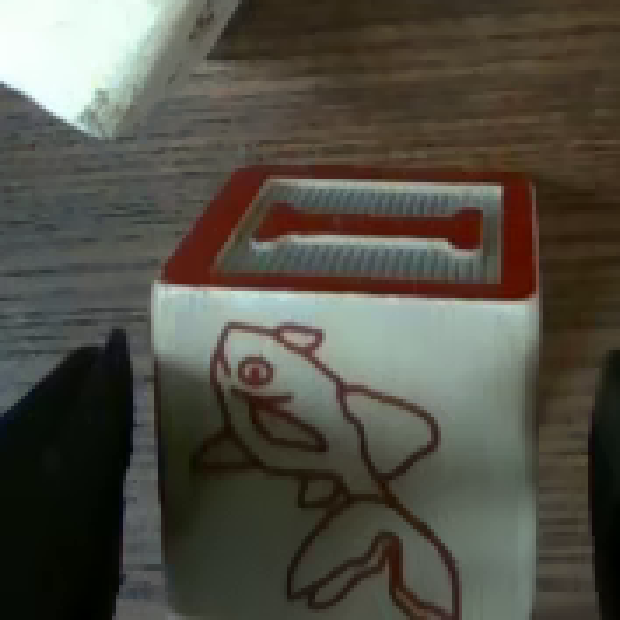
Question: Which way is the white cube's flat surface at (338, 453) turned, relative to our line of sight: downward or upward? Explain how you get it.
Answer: Normal (right, down, forward): [-0.13, 0.42, -0.90]
Result: downward

